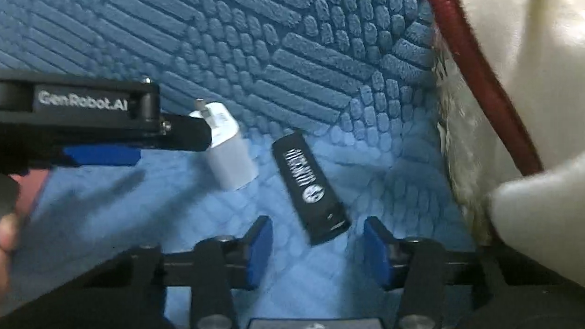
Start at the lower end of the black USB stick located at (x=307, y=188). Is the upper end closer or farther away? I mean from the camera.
farther away

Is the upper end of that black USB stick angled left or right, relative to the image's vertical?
left

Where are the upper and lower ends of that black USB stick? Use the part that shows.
(x=283, y=137) and (x=333, y=238)

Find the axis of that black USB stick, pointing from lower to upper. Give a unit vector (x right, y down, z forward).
[-0.32, -0.67, 0.67]

